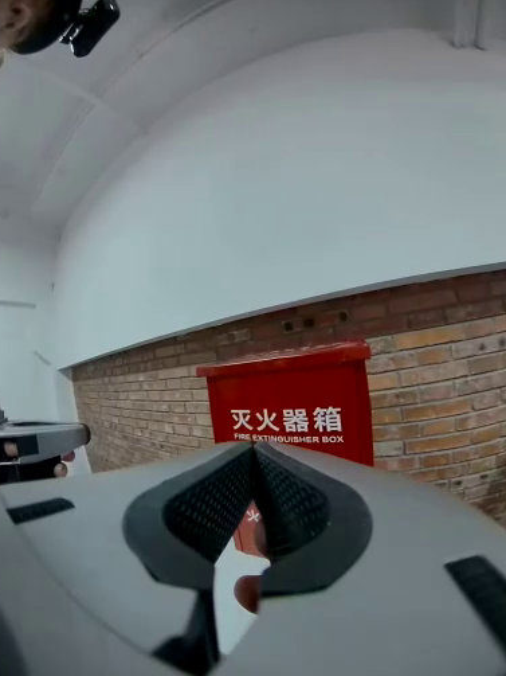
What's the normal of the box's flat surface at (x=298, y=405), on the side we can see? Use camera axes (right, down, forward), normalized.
x=-0.46, y=0.03, z=-0.89
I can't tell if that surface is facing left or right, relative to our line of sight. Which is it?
left
